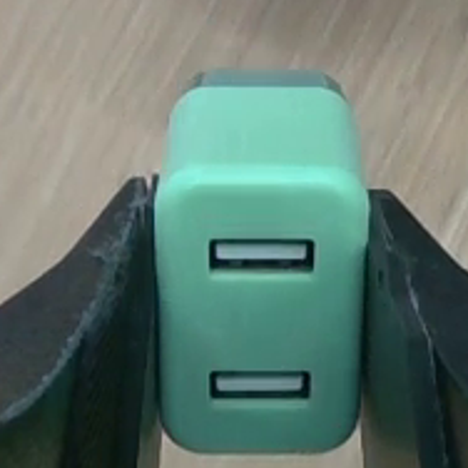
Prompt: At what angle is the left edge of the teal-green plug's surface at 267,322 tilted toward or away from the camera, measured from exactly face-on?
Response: Toward the camera by 2 degrees.

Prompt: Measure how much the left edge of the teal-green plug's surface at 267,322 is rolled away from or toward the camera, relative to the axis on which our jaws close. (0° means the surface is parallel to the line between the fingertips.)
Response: Toward the camera by 2 degrees.

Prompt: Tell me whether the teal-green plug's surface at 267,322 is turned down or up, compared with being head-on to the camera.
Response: Down.

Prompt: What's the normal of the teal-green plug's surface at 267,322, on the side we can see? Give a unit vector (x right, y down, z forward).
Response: (0.00, 0.38, -0.92)

